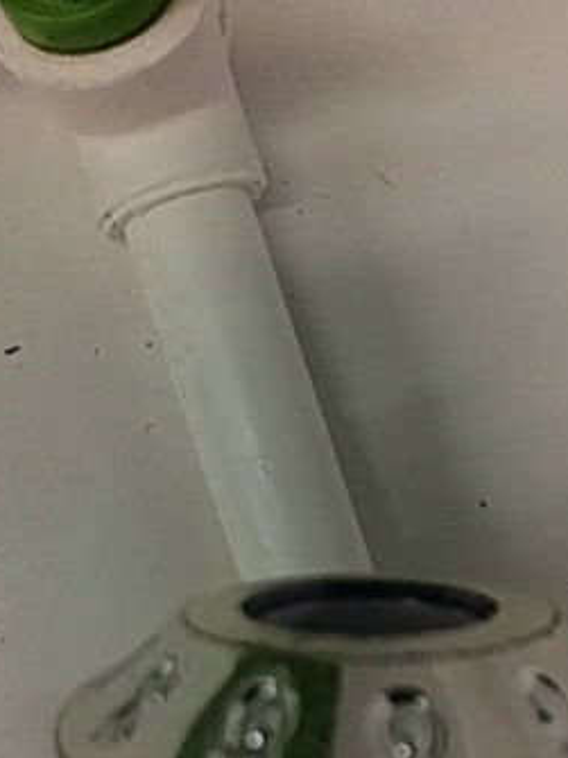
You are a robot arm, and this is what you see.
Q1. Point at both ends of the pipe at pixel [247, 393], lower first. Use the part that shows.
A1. [310, 589] and [186, 196]

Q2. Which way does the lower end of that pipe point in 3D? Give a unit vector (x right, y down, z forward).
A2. (0.30, 0.95, -0.01)

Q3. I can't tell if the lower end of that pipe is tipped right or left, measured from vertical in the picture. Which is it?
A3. Right.

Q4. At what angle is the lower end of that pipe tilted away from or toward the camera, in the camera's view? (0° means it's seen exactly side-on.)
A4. Toward by 1 degree.

